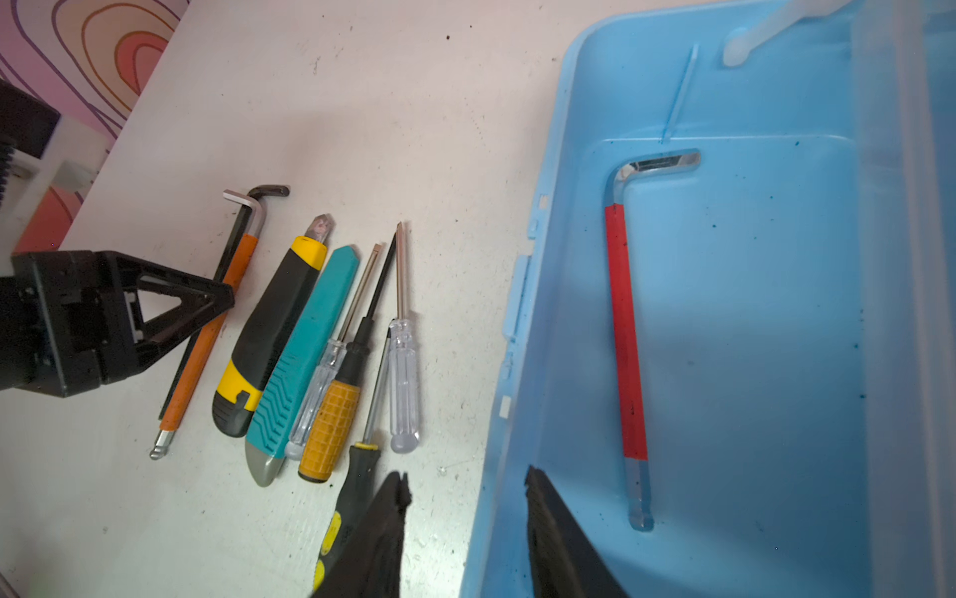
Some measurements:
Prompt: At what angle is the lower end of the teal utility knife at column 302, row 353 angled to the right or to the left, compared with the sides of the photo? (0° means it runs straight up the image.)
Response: Left by 24 deg.

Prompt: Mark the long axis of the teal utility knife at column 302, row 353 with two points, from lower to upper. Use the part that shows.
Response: column 246, row 483 and column 349, row 246

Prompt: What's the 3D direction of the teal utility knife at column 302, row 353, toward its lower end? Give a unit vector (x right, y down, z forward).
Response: (-0.31, 0.91, -0.26)

